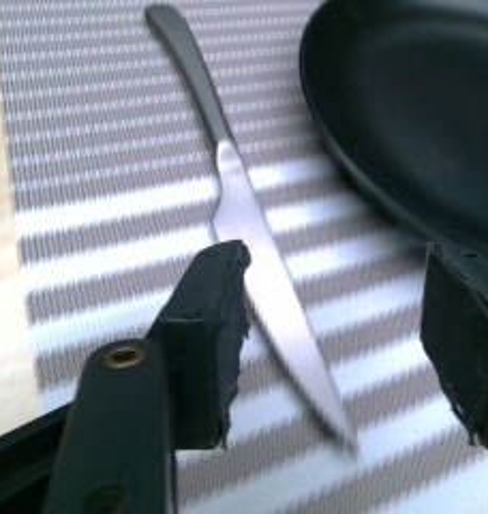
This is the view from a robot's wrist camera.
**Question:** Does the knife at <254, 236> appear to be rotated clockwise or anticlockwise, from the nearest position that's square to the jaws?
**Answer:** anticlockwise

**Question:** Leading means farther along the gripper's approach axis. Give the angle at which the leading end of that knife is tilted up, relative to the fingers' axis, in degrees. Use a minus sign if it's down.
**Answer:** 45

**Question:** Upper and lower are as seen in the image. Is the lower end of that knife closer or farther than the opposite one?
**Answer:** closer

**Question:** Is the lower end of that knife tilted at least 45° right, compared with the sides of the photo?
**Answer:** no

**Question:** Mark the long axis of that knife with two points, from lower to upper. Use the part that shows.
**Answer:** <335, 456> and <167, 0>

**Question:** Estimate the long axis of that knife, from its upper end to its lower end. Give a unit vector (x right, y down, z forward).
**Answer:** [0.29, 0.84, -0.47]

